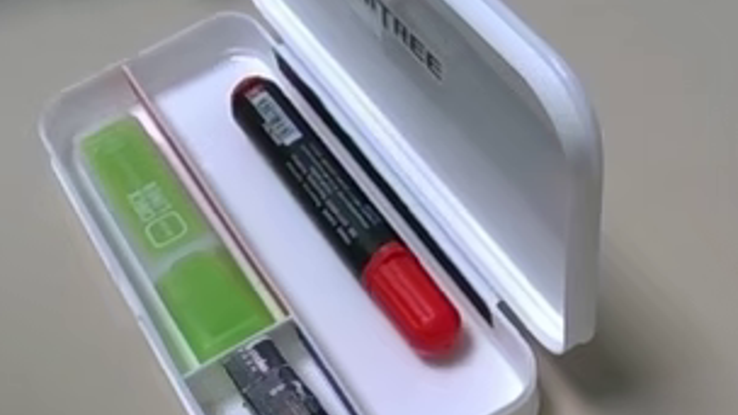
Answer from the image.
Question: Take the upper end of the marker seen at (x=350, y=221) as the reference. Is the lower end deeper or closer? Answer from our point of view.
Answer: closer

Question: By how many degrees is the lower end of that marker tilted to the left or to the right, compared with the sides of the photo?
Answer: 38° right

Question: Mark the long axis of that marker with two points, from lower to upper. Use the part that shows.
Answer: (x=451, y=349) and (x=241, y=83)

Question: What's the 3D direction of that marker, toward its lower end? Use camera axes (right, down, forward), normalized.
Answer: [0.50, 0.60, -0.62]

